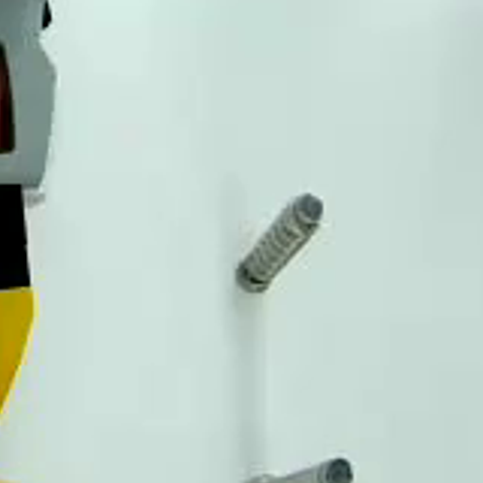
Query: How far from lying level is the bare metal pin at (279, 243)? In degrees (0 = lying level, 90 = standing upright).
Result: 89 degrees
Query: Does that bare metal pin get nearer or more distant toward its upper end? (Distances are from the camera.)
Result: Nearer
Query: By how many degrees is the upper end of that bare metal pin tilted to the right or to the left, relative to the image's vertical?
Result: 40 degrees right
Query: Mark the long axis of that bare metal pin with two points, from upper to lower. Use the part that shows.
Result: (316, 198) and (241, 287)
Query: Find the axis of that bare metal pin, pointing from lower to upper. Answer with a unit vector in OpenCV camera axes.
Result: x=0.35, y=-0.45, z=-0.82
